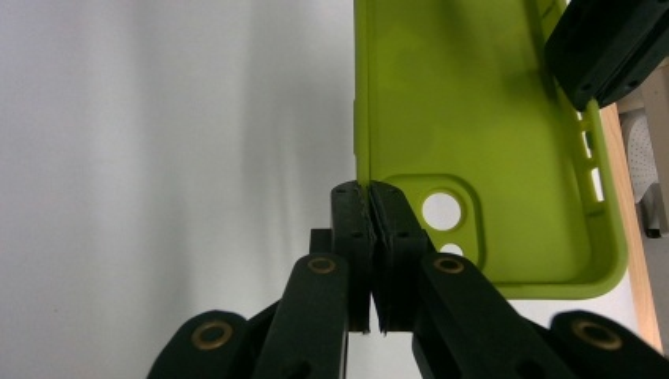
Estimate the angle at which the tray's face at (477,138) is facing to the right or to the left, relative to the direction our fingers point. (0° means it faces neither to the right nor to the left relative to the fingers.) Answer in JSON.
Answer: {"direction": "left", "degrees": 6}
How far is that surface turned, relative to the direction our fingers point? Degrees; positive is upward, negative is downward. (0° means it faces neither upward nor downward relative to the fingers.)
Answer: 32
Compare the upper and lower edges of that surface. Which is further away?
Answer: upper
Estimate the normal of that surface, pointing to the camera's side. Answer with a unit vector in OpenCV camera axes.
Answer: x=-0.08, y=-0.25, z=-0.97
